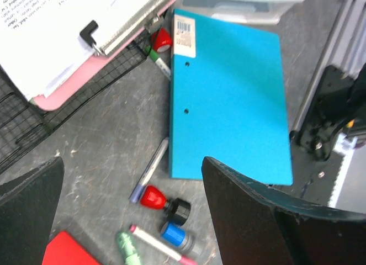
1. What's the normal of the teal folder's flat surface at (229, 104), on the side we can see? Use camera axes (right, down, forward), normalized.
[0.43, -0.20, -0.88]
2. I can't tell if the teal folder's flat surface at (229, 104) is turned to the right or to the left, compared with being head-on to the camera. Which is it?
Right
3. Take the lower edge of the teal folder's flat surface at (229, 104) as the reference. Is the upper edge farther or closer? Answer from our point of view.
Farther
